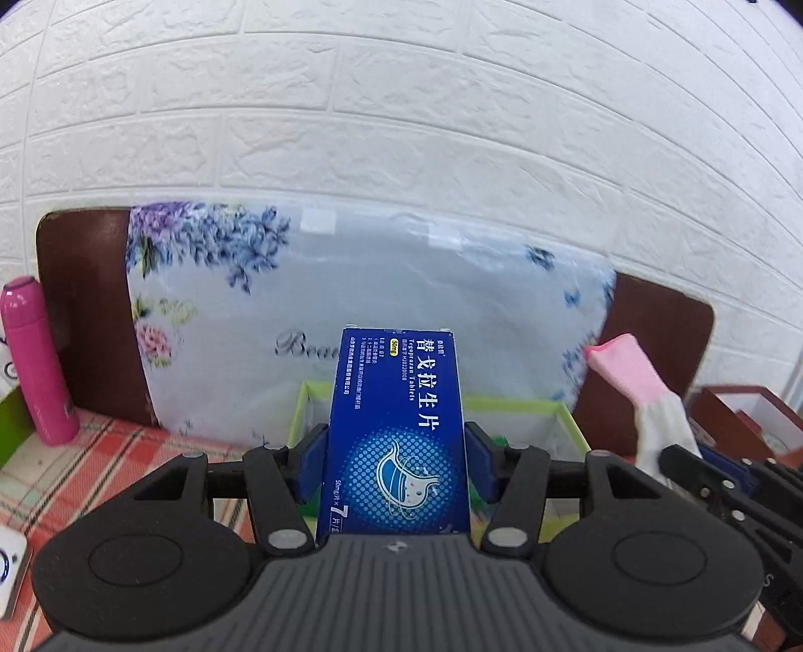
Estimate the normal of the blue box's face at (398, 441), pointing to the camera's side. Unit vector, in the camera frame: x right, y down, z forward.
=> (0.05, -0.68, -0.73)
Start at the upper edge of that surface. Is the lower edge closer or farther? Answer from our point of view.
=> closer
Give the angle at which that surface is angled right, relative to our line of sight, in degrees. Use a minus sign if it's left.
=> 3
